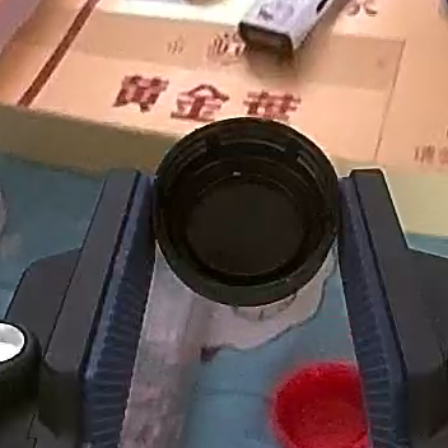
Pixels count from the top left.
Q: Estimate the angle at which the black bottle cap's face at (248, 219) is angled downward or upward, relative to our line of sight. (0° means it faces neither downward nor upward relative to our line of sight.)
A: downward by 6°
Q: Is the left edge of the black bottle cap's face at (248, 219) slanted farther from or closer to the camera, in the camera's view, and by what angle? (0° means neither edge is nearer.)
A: farther from the camera by 6°
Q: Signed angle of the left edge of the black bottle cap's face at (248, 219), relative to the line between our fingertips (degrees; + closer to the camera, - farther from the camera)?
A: -6
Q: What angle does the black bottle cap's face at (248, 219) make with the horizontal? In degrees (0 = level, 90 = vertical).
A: 42°
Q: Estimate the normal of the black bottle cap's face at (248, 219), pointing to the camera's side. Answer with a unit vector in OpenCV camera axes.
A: x=-0.13, y=0.10, z=-0.99
